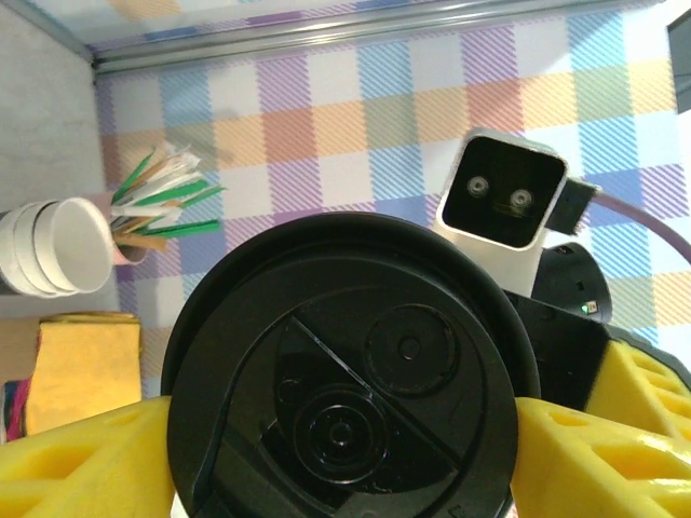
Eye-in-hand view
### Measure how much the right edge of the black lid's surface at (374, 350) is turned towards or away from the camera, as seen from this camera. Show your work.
Normal (right, down, forward): [0.01, 0.02, -1.00]
Result: away from the camera by 4°

